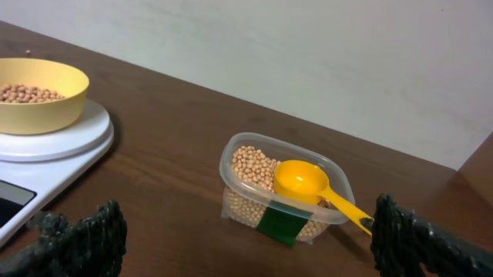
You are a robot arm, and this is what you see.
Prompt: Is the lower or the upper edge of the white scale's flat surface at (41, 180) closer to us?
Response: the lower edge

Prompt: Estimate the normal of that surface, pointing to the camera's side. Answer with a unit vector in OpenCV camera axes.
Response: (0.25, -0.78, -0.57)

